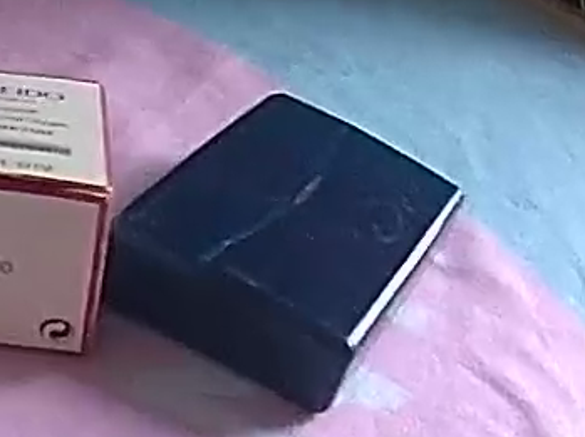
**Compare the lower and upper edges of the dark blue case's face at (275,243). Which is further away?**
the upper edge

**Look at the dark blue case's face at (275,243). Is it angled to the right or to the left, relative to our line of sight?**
to the right

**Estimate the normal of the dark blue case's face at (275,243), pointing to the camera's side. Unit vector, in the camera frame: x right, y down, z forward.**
(0.31, -0.79, -0.53)

